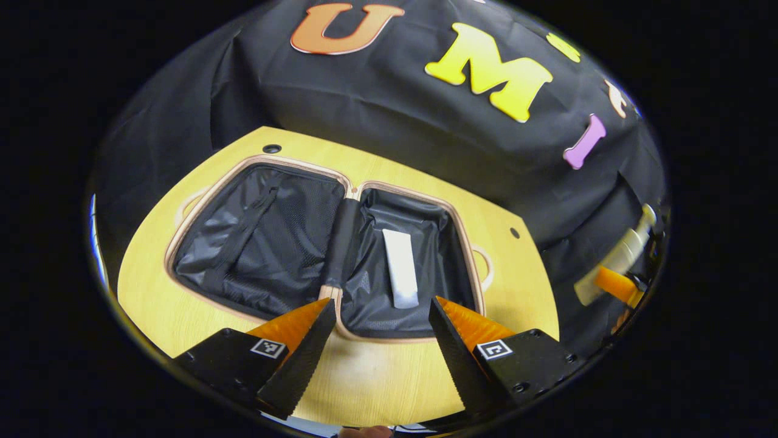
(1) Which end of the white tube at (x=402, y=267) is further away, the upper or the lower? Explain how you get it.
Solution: Ends: upper (x=395, y=227); lower (x=407, y=308)
Axis, lower to upper (right, down, forward): (-0.08, -0.69, 0.72)
Result: the upper end
